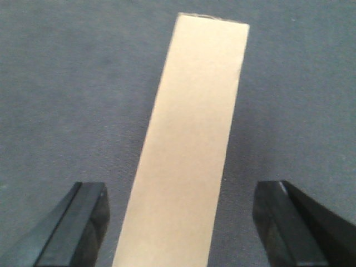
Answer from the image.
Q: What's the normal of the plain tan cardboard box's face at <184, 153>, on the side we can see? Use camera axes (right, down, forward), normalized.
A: (-0.01, -0.27, -0.96)
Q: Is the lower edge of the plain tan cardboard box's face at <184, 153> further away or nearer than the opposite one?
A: nearer
